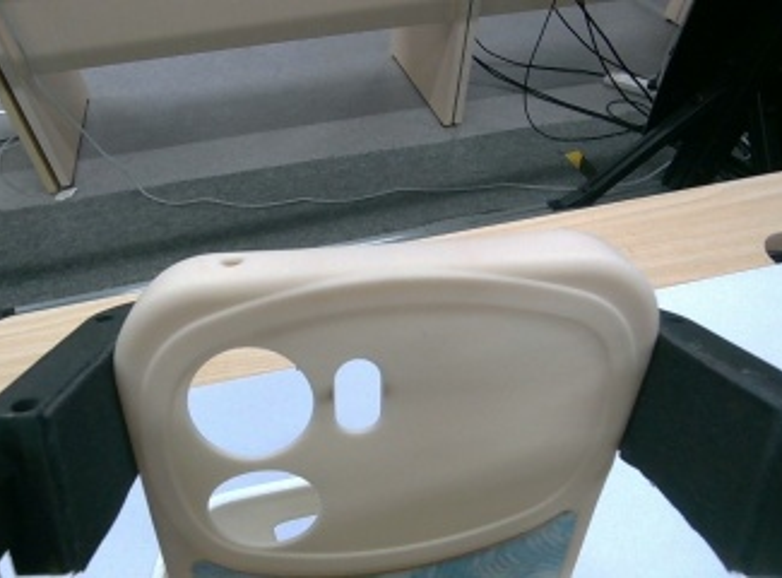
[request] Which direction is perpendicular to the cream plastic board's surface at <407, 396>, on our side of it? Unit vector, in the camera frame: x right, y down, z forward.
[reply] [0.18, 0.38, -0.91]
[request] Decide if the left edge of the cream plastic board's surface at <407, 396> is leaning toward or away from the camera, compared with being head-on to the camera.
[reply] toward the camera
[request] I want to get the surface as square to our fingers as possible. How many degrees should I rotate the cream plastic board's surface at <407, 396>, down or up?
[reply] turn it 5° up
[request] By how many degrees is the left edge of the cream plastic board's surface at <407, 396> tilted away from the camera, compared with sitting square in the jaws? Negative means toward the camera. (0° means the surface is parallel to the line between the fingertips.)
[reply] -5
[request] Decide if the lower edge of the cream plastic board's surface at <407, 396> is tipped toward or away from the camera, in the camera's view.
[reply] away from the camera
